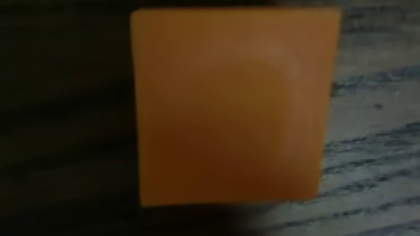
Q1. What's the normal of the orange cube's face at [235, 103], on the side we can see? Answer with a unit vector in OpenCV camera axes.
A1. (0.13, 0.26, -0.96)

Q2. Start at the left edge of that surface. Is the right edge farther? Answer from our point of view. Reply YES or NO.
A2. YES

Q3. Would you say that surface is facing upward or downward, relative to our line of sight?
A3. downward

